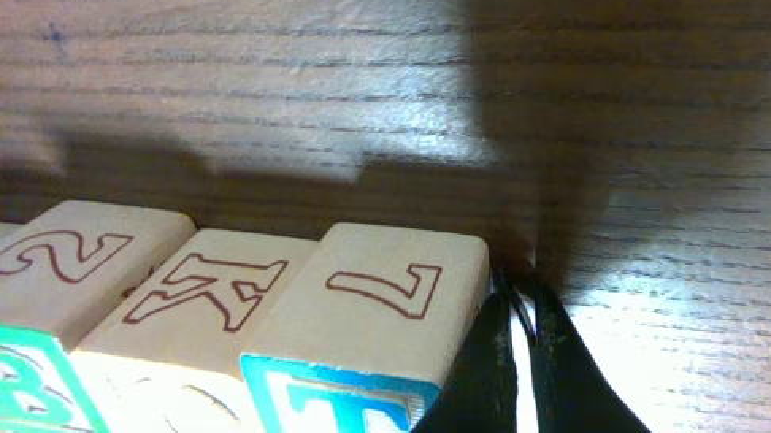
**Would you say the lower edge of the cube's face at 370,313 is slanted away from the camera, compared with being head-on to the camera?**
no

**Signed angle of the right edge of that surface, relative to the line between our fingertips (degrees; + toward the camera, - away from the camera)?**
0

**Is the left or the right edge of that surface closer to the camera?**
right

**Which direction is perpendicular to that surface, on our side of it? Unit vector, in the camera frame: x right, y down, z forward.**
x=-0.13, y=-0.77, z=-0.63

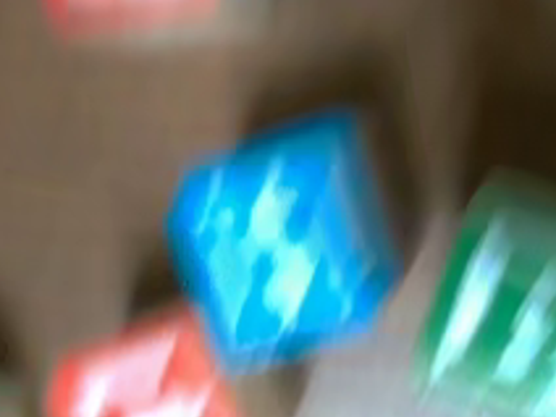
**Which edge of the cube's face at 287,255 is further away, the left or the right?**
left

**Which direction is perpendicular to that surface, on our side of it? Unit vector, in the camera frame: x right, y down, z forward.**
x=-0.31, y=0.07, z=-0.95

